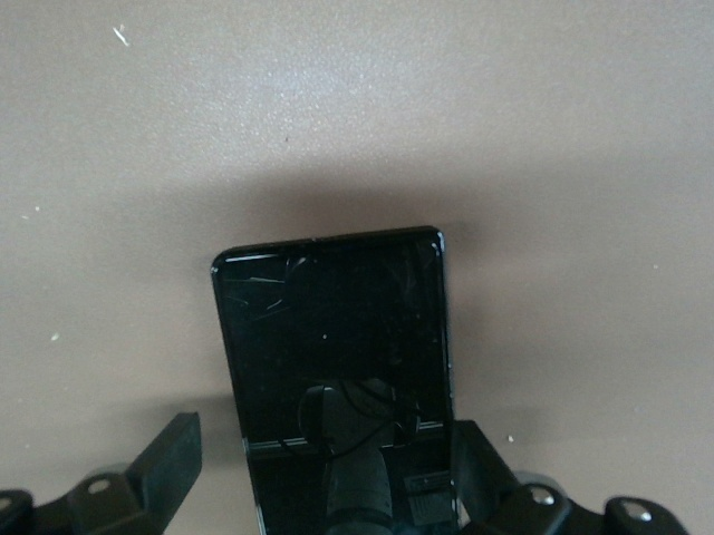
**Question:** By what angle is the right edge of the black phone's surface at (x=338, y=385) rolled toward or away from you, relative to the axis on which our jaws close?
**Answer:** 1° toward me.

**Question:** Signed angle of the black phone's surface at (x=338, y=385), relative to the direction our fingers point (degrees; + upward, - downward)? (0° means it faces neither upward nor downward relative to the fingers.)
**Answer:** -4

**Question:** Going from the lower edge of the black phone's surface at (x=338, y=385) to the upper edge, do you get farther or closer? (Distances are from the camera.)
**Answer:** Closer.

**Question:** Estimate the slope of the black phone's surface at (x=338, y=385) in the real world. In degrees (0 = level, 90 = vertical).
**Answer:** 3°.

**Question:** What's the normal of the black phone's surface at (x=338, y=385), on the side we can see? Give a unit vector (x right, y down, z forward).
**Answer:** (-0.02, 0.19, -0.98)

